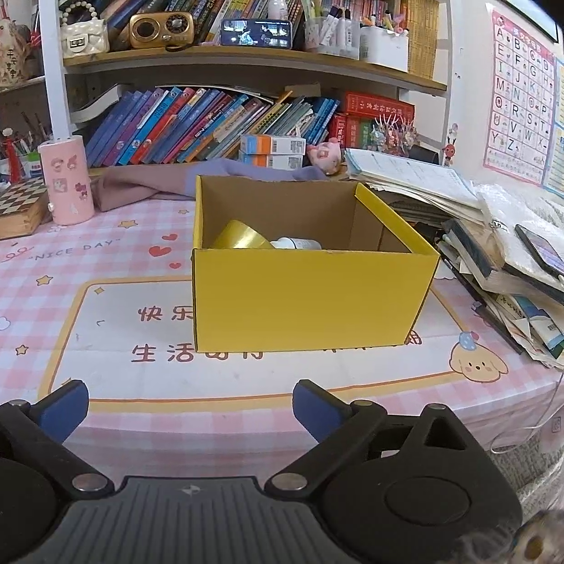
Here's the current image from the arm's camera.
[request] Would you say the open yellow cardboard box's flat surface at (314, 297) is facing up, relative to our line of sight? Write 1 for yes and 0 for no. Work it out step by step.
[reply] Normal (right, down, forward): x=0.19, y=0.58, z=-0.79
Result: 0
